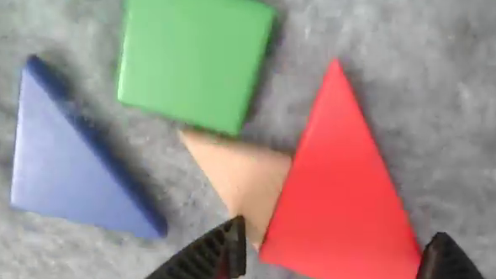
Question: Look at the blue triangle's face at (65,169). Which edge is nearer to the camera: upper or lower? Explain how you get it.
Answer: Normal (right, down, forward): (-0.05, 0.35, -0.93)
Result: upper

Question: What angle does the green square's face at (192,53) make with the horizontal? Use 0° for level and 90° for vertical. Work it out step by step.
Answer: Normal (right, down, forward): (-0.08, 0.37, -0.93)
Up: (-0.08, 0.38, -0.92)
Result: 1°

